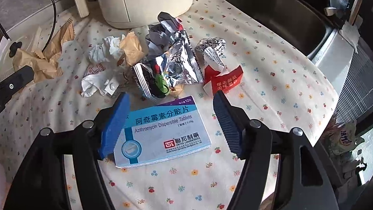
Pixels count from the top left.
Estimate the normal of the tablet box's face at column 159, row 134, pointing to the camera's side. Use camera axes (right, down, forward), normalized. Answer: (-0.01, -0.42, -0.91)
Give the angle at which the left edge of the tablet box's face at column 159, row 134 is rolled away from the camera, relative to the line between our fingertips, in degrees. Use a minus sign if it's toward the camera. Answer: 5
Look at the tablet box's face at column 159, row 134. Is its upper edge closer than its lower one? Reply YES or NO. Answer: NO
